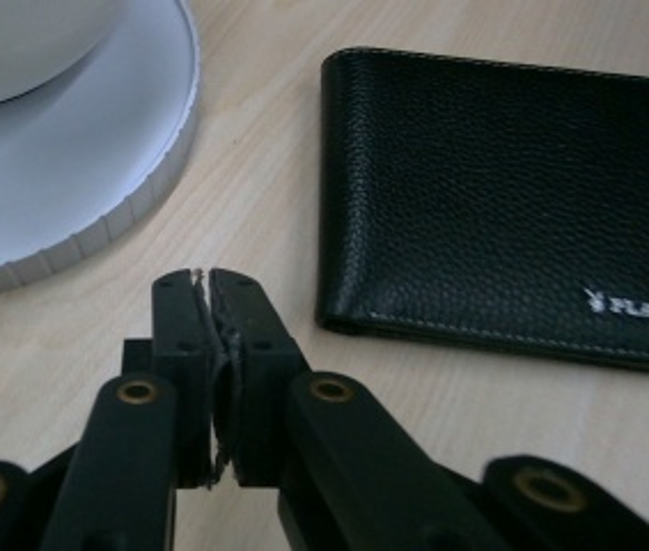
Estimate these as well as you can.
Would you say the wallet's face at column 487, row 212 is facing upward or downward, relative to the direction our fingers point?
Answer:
up
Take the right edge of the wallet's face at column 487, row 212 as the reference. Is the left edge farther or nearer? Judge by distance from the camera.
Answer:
nearer
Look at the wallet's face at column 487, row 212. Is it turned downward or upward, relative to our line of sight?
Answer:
up
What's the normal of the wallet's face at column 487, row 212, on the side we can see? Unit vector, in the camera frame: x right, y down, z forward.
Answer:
x=0.25, y=-0.37, z=-0.90
